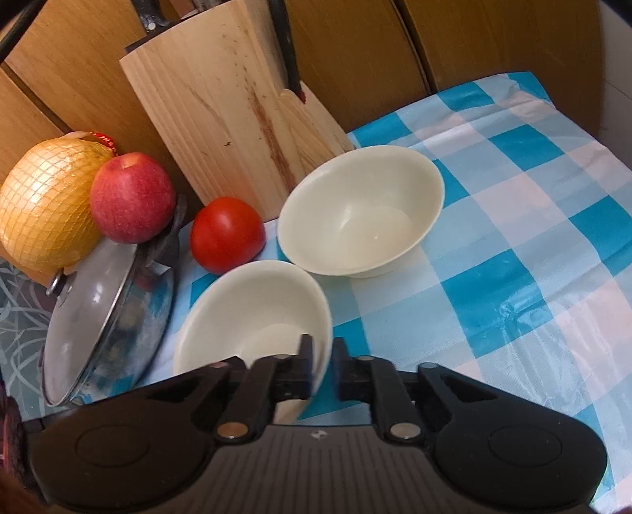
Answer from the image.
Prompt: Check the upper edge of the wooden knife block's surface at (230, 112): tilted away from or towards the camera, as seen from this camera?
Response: Towards the camera.

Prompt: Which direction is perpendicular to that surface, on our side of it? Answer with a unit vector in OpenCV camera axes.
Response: [-0.02, 0.79, -0.62]

